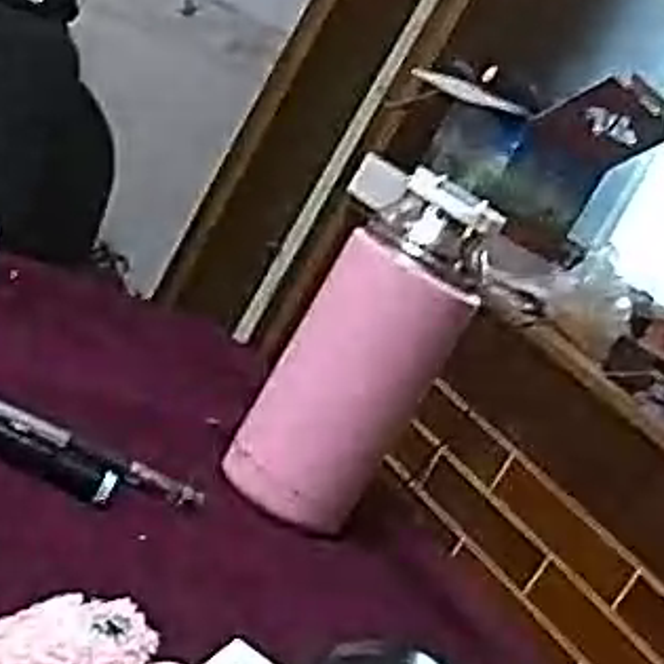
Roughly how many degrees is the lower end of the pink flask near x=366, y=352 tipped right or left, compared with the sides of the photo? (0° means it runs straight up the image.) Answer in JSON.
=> {"direction": "left", "degrees": 29}
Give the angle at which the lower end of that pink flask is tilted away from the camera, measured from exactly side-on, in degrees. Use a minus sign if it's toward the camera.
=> 2
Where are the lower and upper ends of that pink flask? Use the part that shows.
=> x=274, y=517 and x=457, y=187
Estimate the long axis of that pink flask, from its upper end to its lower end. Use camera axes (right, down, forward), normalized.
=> (-0.48, 0.87, 0.03)
